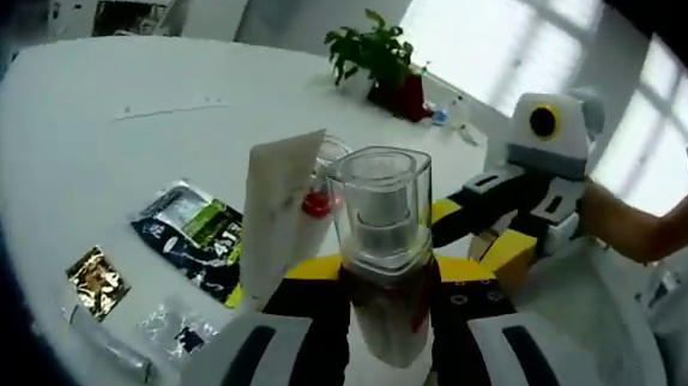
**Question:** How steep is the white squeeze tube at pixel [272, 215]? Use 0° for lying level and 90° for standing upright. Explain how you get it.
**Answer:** Ends: lower [257, 310]; upper [297, 121]
Axis, upper to lower (right, down, forward): x=-0.33, y=0.78, z=0.53
Up: x=0.36, y=-0.74, z=-0.57
Result: 86°

